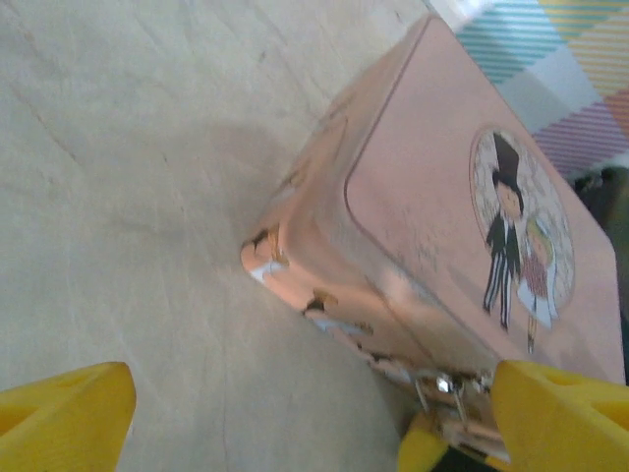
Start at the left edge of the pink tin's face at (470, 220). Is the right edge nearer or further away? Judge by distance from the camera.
Further away.

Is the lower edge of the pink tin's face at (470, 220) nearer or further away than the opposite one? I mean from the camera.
Nearer.

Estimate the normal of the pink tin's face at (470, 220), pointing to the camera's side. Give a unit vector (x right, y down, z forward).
x=0.59, y=-0.27, z=-0.76

